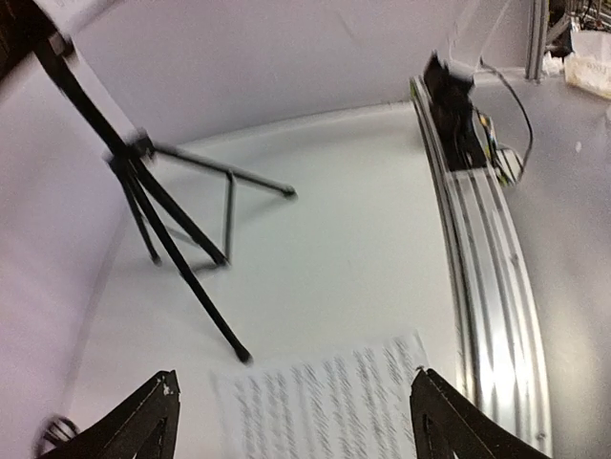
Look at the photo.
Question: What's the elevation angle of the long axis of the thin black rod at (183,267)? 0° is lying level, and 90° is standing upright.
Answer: 60 degrees.

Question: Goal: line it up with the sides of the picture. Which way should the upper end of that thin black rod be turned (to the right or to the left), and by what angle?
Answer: Turn it right by 33 degrees.

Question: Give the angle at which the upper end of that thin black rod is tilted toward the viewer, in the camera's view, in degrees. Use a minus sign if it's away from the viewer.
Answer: 19

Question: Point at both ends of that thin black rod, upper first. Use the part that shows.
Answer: (125,169) and (248,361)

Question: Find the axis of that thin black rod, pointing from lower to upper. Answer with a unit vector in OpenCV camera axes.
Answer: x=-0.40, y=-0.84, z=-0.36

